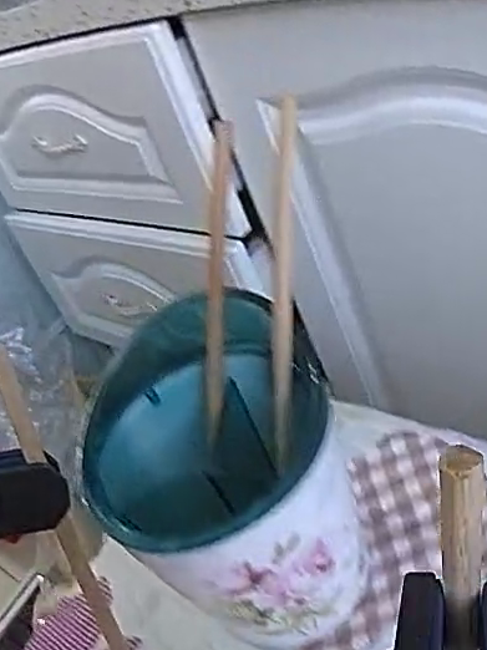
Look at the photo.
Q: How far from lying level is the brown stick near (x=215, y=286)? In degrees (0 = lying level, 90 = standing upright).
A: 59 deg
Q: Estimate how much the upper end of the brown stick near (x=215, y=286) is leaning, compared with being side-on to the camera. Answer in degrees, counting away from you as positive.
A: -12
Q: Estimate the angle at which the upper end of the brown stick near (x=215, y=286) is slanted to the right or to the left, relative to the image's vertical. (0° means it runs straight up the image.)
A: 1 deg right
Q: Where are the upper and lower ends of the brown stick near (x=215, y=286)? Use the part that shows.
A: (x=222, y=120) and (x=215, y=452)
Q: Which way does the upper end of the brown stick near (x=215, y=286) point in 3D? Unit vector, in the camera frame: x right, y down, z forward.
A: x=0.02, y=-0.97, z=-0.25
